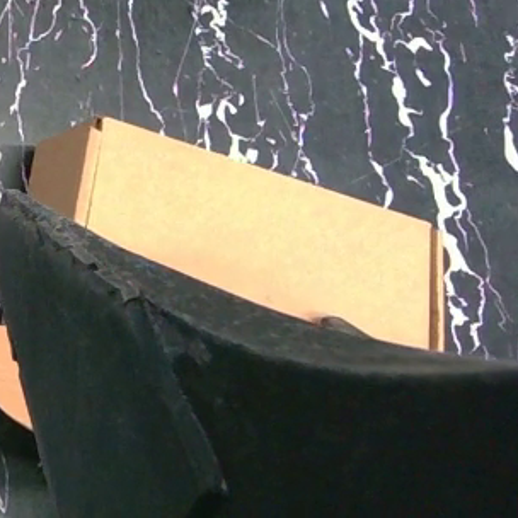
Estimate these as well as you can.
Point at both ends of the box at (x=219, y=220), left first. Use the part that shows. (x=36, y=149) and (x=458, y=313)
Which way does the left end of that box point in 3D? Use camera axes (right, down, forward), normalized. x=-0.73, y=-0.29, z=-0.61
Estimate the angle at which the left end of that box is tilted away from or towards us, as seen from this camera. Towards by 37°.
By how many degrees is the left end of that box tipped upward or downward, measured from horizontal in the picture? Up by 21°.
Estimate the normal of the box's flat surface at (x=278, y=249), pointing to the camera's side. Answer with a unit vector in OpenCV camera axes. x=0.66, y=-0.11, z=-0.74
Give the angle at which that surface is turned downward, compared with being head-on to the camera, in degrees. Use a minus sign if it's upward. -10
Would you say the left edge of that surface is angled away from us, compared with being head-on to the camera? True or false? False.
